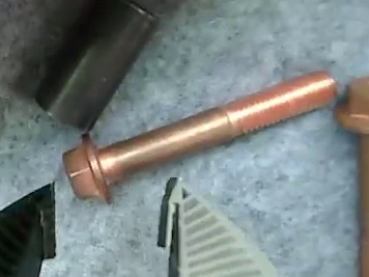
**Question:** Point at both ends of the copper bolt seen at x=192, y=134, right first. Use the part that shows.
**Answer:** x=334, y=81 and x=69, y=180

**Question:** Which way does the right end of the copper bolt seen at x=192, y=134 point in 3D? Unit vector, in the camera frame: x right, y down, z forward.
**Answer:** x=0.92, y=-0.36, z=0.13

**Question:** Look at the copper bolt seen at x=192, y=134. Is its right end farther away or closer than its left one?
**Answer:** farther away

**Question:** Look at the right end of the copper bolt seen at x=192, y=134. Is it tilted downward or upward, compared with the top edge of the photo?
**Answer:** up

